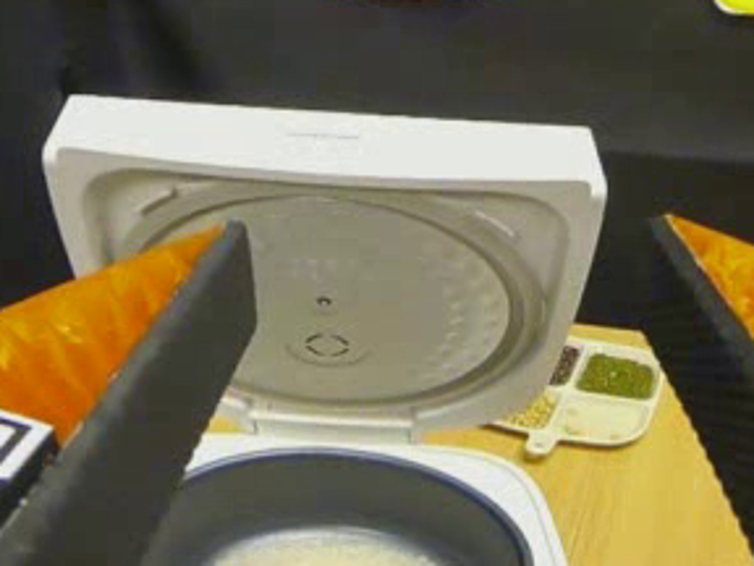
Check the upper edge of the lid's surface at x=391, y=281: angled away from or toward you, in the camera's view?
Toward

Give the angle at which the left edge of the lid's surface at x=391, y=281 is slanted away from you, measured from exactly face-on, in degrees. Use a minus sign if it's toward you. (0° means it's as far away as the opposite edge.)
6

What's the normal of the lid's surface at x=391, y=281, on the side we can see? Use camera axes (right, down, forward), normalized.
(-0.08, 0.76, -0.64)

